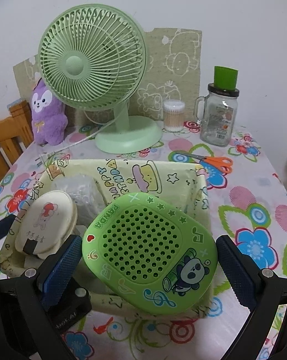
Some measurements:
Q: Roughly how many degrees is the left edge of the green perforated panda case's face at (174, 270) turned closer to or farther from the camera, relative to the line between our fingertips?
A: 1 degree farther
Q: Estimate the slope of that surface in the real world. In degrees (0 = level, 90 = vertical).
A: 8 degrees
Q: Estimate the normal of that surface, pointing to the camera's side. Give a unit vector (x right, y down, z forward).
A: (-0.04, -0.61, -0.79)
